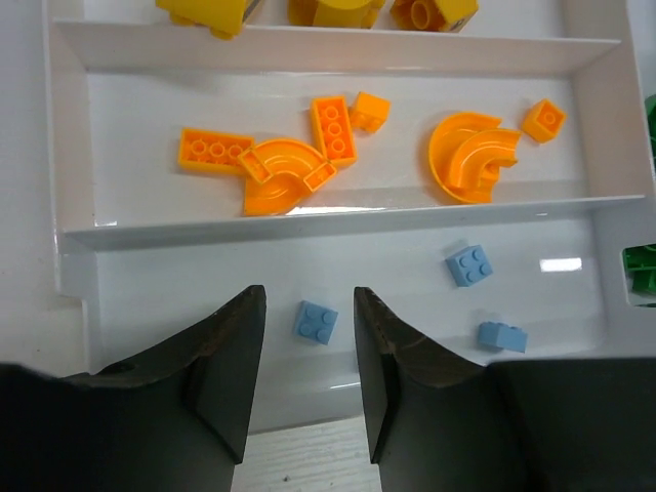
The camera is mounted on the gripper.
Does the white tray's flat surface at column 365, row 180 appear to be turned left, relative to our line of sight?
no
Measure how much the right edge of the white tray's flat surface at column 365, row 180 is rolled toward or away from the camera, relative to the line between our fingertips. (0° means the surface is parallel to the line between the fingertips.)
away by 12°
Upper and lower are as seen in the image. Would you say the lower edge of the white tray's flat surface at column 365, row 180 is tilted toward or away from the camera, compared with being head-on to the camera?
toward
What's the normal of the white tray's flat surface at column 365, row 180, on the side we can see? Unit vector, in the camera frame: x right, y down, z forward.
x=0.20, y=-0.09, z=-0.98
